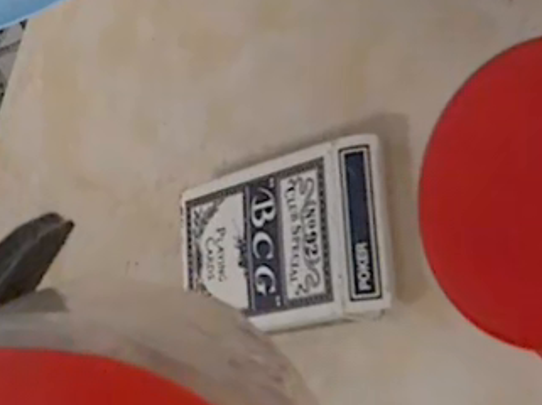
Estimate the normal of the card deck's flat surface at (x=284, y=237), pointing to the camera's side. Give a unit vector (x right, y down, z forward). (-0.69, -0.14, -0.71)
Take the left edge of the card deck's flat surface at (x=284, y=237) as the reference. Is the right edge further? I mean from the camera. nope
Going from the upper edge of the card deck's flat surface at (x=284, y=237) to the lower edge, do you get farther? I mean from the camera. nope
